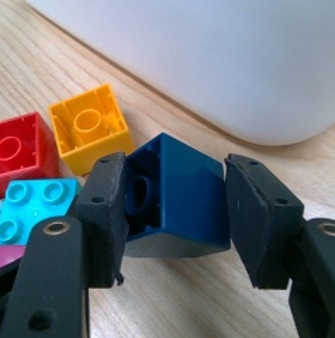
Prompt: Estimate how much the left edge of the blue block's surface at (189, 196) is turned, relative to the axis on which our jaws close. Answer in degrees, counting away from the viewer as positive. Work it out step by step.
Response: Normal (right, down, forward): (0.65, -0.38, -0.66)
Line between the fingertips: (1.00, 0.01, 0.06)
Result: -37

